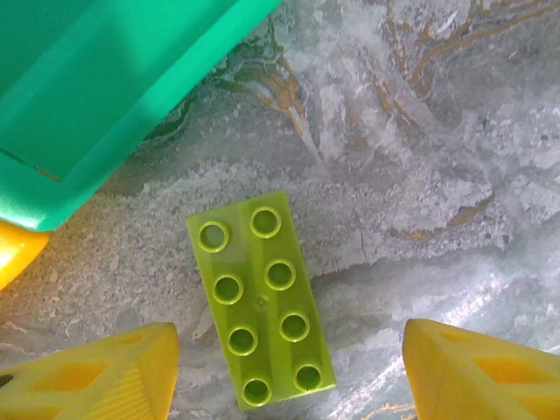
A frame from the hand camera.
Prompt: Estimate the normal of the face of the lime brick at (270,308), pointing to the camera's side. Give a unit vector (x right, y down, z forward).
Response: x=-0.02, y=0.00, z=-1.00

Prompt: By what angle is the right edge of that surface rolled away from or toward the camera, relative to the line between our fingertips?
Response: Away from the camera by 1 degree

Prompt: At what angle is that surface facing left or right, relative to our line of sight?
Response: Left by 2 degrees

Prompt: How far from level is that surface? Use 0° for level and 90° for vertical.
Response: 2 degrees

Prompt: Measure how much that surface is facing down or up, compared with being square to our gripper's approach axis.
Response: Up by 26 degrees

